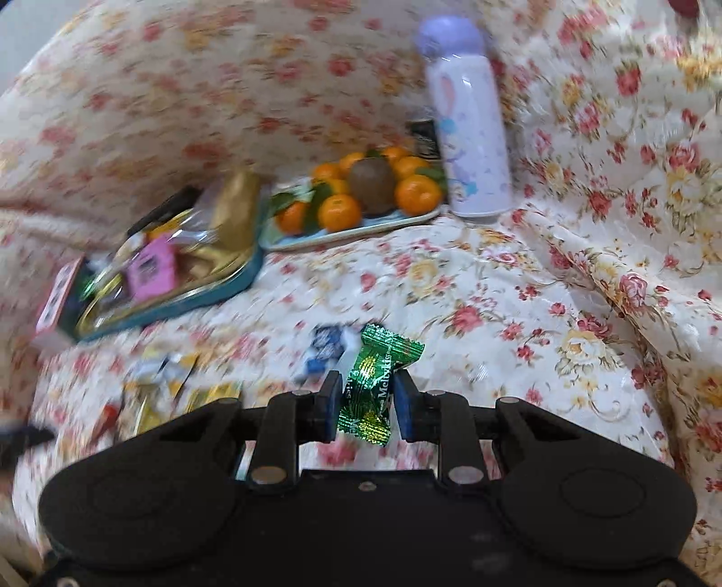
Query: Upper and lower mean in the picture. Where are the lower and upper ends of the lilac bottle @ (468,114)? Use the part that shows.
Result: (484,217) and (443,15)
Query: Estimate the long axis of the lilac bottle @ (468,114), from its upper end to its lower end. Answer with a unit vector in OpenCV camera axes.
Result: (0.24, 0.88, 0.42)
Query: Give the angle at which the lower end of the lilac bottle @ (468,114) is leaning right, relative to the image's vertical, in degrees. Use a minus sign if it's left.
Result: 12
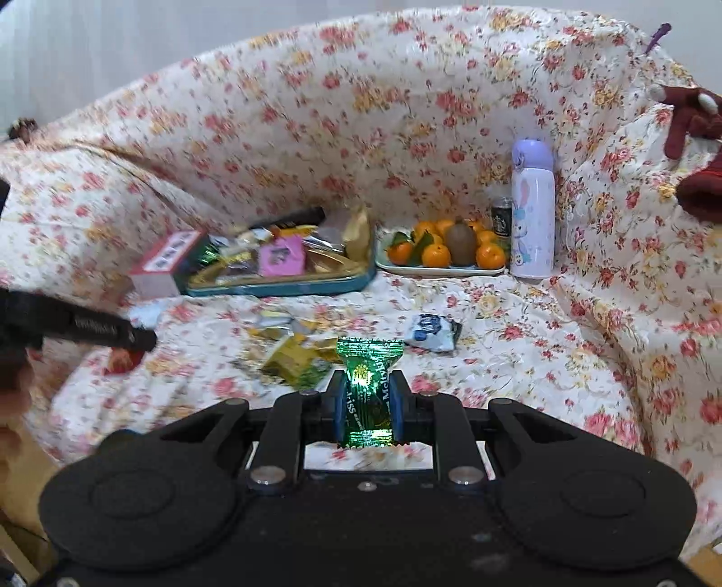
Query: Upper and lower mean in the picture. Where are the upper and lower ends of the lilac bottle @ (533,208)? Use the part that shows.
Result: (531,139) and (530,278)
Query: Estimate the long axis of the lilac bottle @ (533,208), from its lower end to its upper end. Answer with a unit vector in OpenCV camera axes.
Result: (-0.02, -0.98, -0.21)
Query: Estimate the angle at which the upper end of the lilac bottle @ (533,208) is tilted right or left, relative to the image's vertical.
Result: 0 degrees
